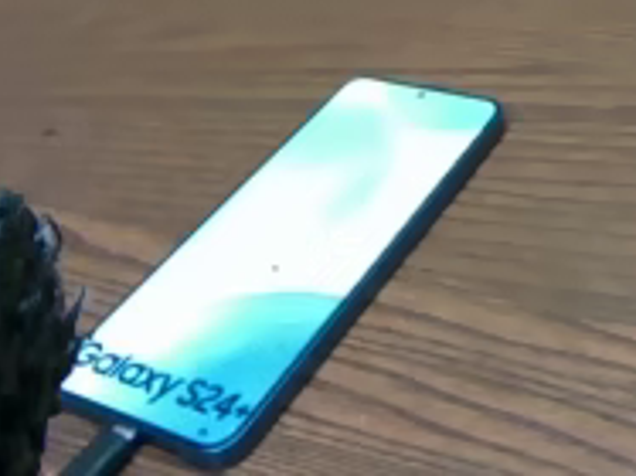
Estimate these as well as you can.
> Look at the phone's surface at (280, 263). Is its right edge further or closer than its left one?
closer
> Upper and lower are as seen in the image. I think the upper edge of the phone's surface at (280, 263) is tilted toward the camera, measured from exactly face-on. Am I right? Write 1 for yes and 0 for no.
0
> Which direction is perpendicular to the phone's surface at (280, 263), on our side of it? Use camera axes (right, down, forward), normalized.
[-0.30, -0.73, -0.61]
